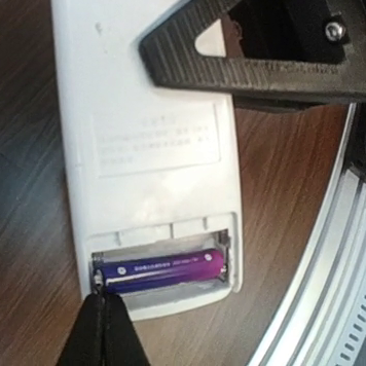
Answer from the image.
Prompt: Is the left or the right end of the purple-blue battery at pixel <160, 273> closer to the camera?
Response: left

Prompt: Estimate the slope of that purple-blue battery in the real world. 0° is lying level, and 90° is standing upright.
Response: 0 degrees

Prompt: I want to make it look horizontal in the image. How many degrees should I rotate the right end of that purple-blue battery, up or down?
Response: turn it 9 degrees down

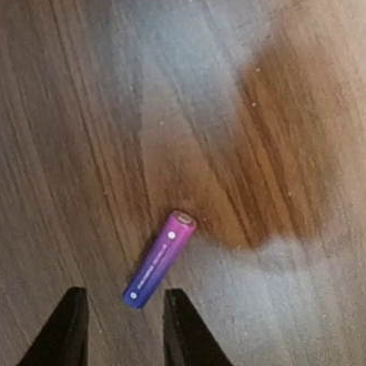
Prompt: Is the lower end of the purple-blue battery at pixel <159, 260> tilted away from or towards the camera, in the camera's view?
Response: away

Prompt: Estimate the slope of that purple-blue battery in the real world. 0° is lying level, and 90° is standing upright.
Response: 2 degrees

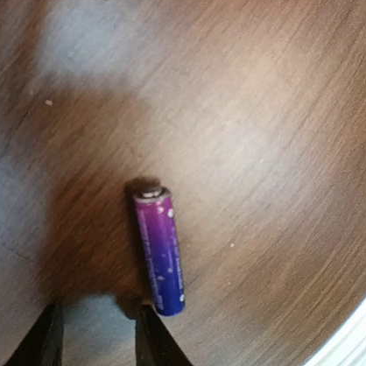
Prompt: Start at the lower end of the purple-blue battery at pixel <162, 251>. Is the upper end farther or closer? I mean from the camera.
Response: closer

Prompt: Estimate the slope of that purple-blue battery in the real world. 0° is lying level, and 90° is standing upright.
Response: 2 degrees

